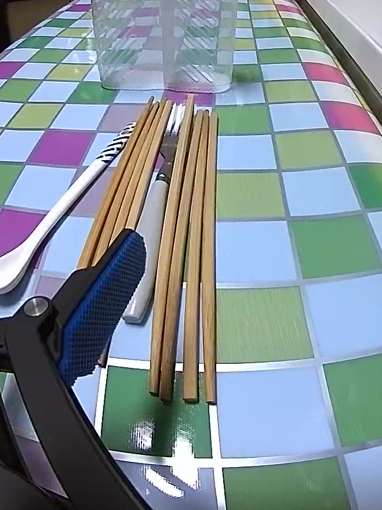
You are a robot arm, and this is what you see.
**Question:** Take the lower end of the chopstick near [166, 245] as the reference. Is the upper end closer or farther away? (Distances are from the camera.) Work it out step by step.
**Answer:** Ends: upper [193, 95]; lower [152, 394]
Axis, lower to upper (right, down, forward): [0.08, -0.83, 0.55]
Result: Farther away

